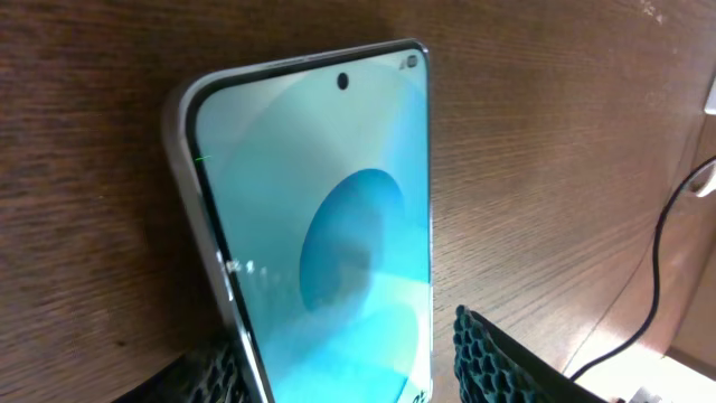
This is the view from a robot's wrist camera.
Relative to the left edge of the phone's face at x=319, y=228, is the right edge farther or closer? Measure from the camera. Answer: Farther.
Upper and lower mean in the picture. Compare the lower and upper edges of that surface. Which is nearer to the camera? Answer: Upper.
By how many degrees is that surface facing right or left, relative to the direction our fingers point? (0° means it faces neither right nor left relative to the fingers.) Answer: 43° right.
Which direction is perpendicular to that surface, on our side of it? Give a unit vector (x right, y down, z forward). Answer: x=0.67, y=0.25, z=-0.70
